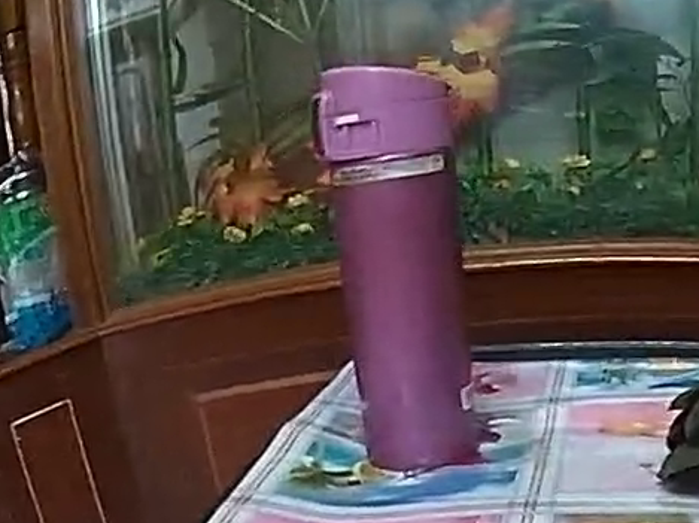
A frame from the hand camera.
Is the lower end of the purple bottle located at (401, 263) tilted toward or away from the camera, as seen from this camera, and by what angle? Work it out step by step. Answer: Ends: lower (421, 469); upper (387, 60)
Axis, upper to lower (right, down, forward): (0.13, 0.98, 0.16)
Result: 10 deg away
